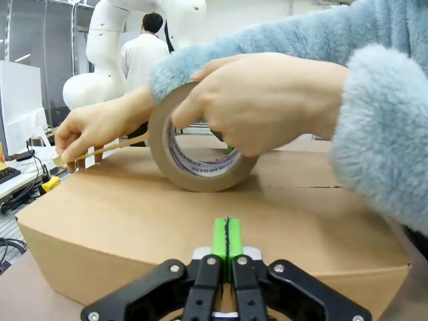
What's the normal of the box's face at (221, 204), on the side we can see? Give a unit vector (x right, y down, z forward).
(-0.02, -0.93, -0.36)
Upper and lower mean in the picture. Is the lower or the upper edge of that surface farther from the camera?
the upper edge
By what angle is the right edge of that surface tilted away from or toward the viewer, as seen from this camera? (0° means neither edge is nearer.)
toward the viewer by 1°
